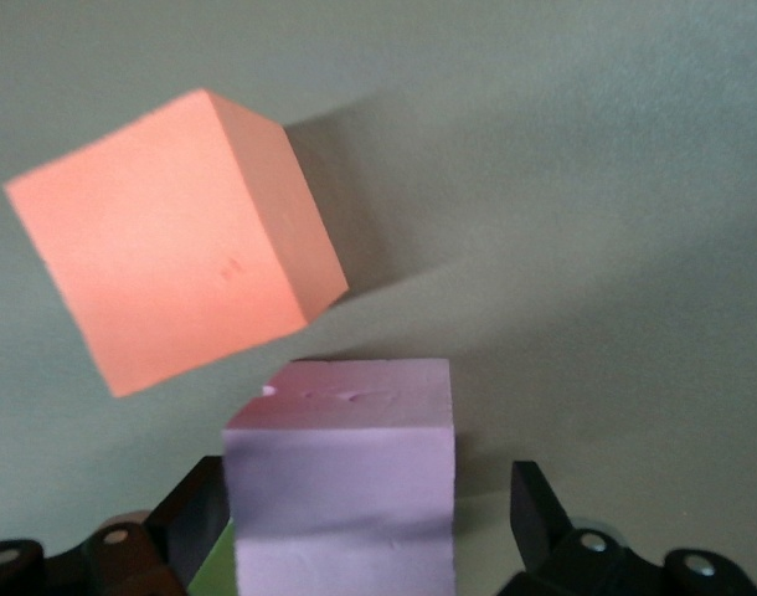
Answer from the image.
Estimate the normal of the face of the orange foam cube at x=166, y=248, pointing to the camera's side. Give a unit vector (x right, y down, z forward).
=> [-0.14, 0.17, -0.98]
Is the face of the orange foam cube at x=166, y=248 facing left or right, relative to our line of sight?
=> left
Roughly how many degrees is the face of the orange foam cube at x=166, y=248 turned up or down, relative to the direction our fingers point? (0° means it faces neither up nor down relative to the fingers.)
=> 5° down
